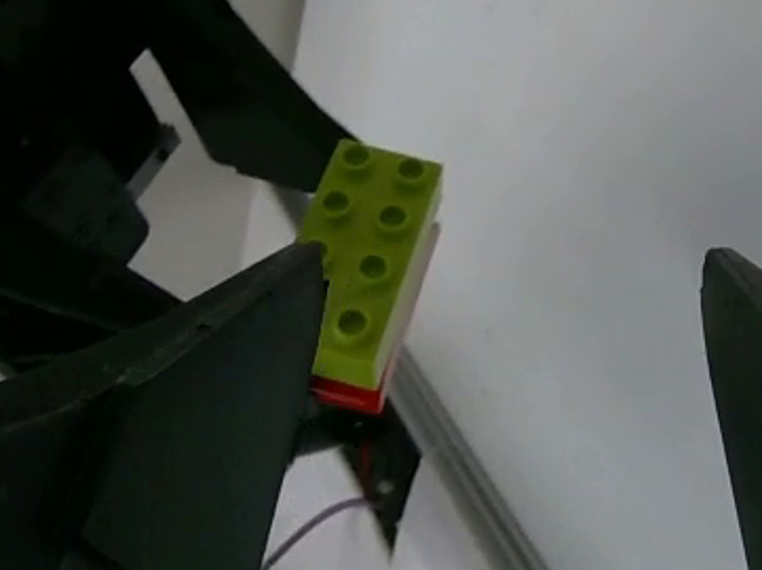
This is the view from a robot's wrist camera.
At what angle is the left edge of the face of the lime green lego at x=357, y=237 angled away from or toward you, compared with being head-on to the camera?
away by 6 deg
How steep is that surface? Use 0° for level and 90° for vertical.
66 deg
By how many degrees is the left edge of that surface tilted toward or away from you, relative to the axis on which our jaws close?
toward by 6 deg
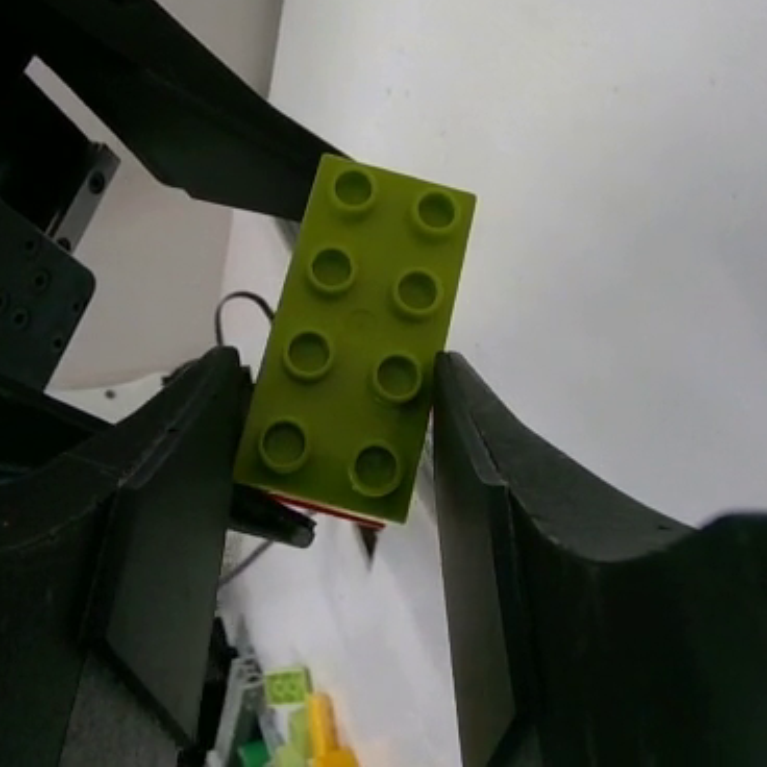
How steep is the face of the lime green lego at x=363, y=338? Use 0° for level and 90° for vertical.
69 deg
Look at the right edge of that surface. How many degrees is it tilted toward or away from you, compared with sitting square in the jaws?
away by 1 deg
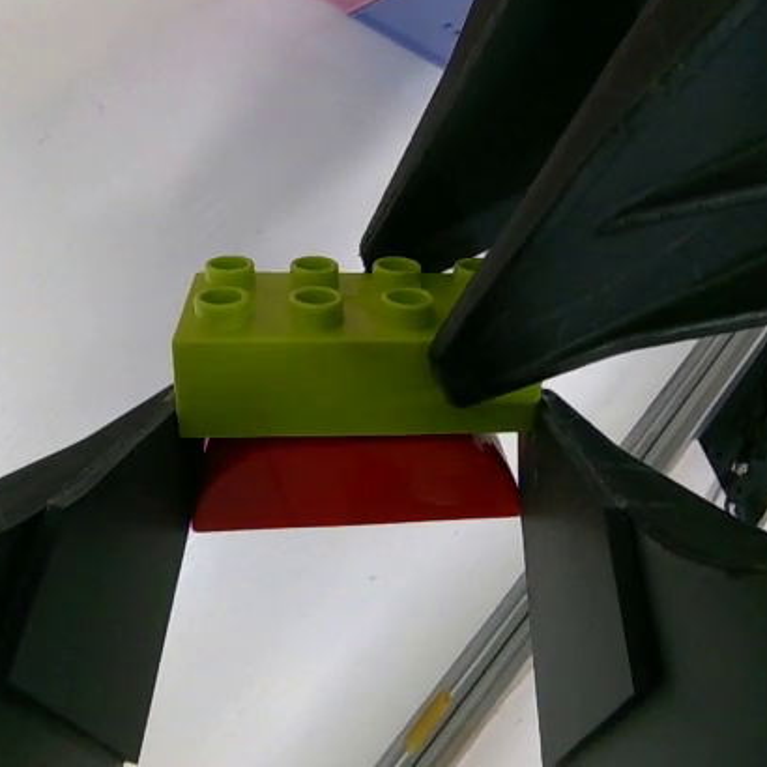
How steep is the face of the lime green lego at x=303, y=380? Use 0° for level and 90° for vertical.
33 deg
